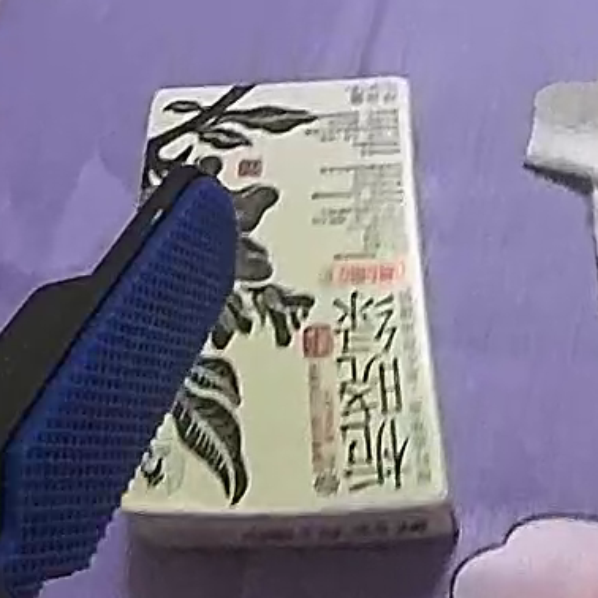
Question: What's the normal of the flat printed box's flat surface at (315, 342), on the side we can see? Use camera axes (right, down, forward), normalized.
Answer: x=-0.18, y=-0.44, z=-0.88

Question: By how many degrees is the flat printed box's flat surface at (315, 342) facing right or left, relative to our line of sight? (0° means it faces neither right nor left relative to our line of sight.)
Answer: 11° left

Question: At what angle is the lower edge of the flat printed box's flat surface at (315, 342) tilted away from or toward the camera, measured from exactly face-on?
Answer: 24° toward

